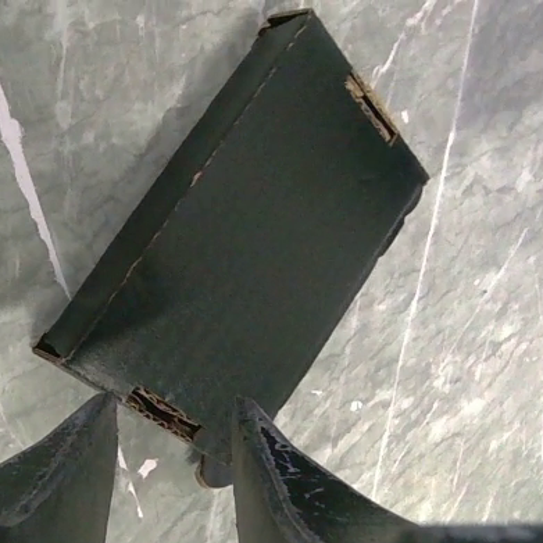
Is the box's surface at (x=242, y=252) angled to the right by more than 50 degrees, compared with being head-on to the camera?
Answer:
no
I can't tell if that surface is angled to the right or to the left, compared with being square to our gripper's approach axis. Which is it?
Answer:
to the right
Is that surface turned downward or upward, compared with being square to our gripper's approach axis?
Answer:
upward
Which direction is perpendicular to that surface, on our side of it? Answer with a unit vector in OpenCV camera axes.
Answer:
(0.59, 0.13, -0.80)
